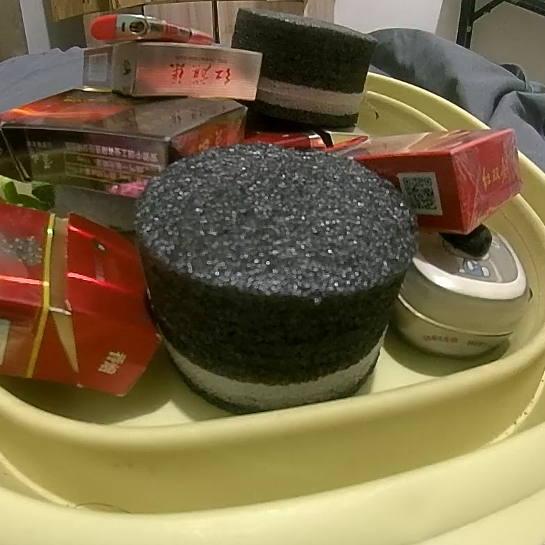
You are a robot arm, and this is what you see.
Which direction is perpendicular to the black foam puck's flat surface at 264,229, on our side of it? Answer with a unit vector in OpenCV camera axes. [0.10, -0.70, -0.71]
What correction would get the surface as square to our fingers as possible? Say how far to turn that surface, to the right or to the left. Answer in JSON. {"turn": "left", "degrees": 1}
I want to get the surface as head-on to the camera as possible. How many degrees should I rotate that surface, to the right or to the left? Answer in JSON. {"turn": "left", "degrees": 8}
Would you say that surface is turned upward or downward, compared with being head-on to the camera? Up
